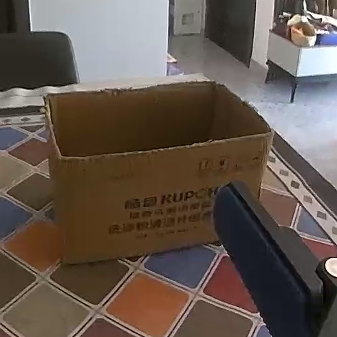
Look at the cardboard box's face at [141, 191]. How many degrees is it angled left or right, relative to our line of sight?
19° right

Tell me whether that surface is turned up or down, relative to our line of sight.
down

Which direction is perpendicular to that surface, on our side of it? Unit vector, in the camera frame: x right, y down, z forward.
[0.31, 0.56, -0.76]

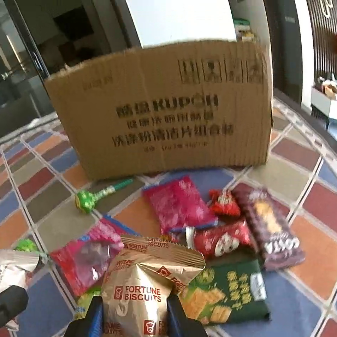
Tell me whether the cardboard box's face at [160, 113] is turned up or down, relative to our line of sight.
down

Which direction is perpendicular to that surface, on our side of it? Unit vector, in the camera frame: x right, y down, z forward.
[-0.01, 0.59, -0.81]

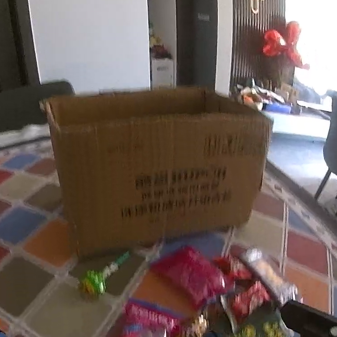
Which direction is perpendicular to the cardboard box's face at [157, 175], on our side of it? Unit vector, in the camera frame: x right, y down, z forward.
[0.39, 0.46, -0.80]

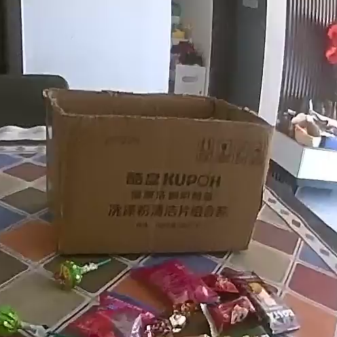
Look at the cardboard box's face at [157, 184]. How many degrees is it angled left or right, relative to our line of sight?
18° right

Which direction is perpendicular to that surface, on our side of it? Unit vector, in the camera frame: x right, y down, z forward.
[0.31, 0.36, -0.88]

